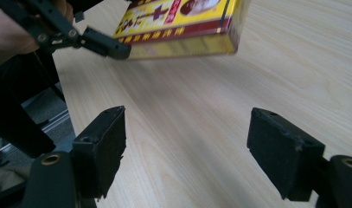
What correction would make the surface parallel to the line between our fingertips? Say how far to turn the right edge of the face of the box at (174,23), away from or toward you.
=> turn it away from me by 32°
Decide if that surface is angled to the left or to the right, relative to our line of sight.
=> left
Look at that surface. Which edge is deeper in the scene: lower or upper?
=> upper
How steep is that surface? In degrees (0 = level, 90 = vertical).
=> 16°
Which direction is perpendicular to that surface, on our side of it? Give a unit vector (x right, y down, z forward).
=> x=-0.49, y=-0.41, z=-0.77
